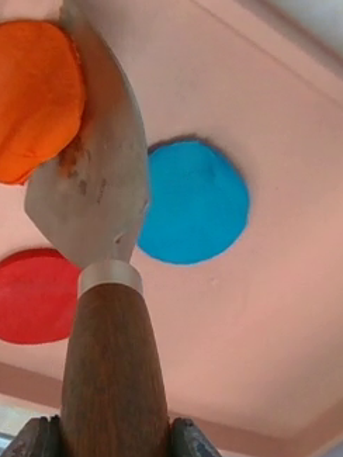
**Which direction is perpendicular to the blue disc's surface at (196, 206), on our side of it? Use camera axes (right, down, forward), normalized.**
x=0.19, y=0.58, z=-0.79

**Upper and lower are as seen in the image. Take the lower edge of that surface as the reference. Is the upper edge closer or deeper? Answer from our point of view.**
Closer.

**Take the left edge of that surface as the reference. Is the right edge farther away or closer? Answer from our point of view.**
Farther away.

